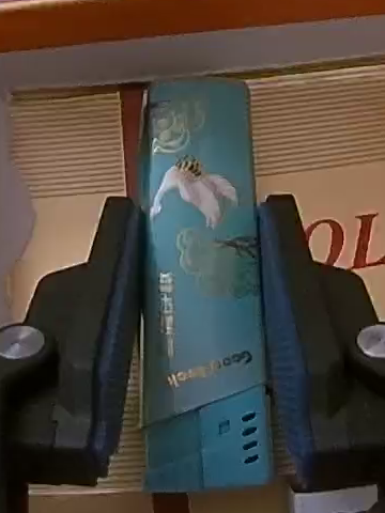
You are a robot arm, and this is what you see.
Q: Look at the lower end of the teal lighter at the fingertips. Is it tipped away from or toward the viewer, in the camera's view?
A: Toward the viewer.
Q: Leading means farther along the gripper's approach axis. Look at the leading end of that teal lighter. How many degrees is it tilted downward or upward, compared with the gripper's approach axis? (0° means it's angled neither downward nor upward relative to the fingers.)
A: 37 degrees upward.
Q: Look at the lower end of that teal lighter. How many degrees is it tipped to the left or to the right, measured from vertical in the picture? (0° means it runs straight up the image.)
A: 3 degrees to the right.
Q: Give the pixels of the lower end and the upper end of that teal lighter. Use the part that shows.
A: (212, 490) and (193, 79)
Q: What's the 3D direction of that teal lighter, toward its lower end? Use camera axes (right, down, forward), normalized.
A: [0.04, 0.94, -0.33]
